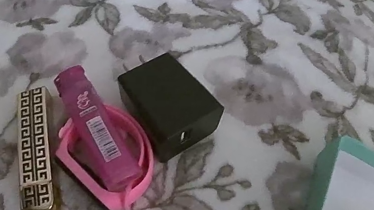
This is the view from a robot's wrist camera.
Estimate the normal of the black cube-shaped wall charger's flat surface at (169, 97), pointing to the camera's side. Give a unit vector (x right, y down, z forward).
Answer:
x=0.07, y=-0.56, z=-0.83
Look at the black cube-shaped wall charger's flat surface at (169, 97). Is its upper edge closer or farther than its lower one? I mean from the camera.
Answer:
farther
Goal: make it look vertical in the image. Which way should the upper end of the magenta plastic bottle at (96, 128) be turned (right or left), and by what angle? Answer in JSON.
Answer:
{"turn": "right", "degrees": 27}
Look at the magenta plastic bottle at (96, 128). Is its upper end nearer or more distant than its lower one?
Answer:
more distant
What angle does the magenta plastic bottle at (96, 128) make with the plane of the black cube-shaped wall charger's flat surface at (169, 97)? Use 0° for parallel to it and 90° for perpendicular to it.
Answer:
2 deg
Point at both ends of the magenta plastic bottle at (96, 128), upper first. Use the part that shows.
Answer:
(66, 69) and (126, 188)
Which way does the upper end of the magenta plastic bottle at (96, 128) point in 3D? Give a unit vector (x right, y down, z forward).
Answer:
x=-0.53, y=-0.74, z=0.41
